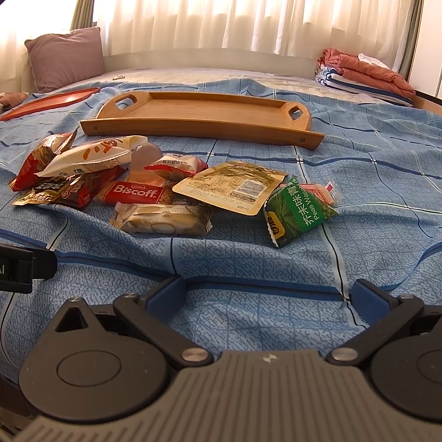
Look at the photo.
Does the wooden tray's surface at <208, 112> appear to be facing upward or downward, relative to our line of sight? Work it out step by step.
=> Normal (right, down, forward): [0.04, -0.80, -0.60]
Result: Upward.
